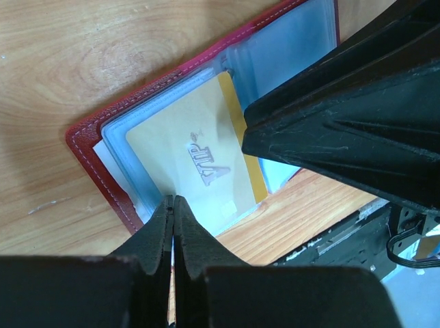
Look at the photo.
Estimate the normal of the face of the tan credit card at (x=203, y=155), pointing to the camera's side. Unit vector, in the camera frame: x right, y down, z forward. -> (0.50, 0.37, -0.78)
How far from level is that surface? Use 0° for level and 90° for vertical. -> 5°
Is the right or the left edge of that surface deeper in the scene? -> the right edge
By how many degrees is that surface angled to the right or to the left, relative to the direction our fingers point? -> to the right by 25°
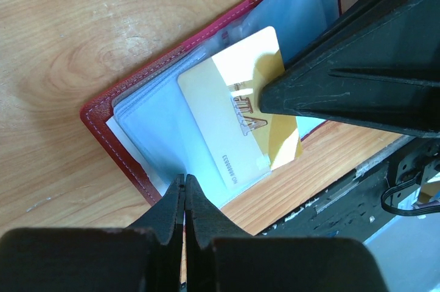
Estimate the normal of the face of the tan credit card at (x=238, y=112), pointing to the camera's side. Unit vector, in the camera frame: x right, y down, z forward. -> (0.34, 0.40, -0.85)
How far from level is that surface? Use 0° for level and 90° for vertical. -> 12°
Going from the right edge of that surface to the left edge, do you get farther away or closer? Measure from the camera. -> closer
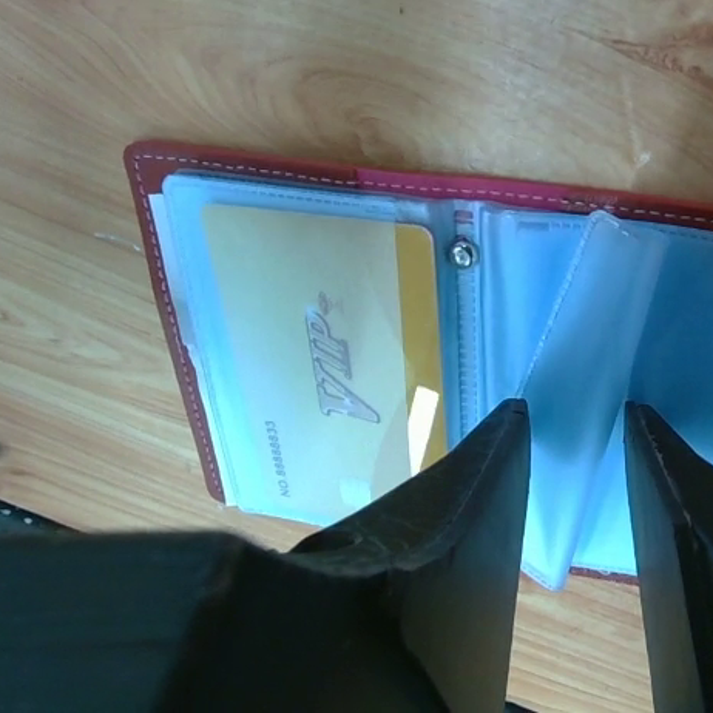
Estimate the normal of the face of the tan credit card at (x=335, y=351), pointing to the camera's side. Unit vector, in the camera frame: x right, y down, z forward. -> (-0.47, 0.46, -0.75)
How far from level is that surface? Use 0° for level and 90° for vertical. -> 1°
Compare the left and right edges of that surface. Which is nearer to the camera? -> the right edge
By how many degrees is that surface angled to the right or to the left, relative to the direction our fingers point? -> to the left by 12°
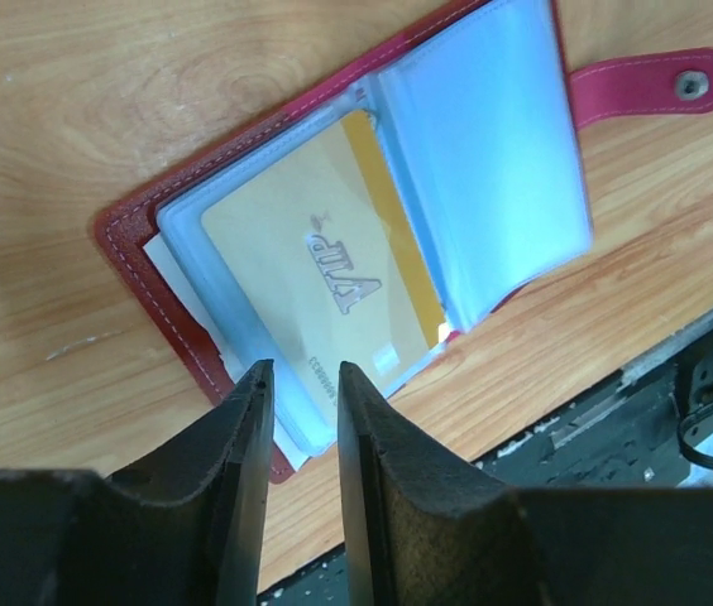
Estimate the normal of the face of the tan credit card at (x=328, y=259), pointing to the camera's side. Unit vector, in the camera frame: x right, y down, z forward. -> (0.56, 0.27, -0.78)
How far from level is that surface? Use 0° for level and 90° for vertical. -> 2°
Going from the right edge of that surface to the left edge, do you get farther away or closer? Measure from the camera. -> closer
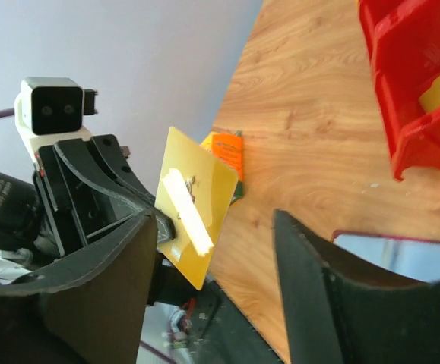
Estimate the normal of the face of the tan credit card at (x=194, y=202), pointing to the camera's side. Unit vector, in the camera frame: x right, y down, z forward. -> (-0.69, 0.18, -0.71)
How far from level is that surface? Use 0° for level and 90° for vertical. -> 36°
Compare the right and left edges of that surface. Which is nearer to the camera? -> the right edge
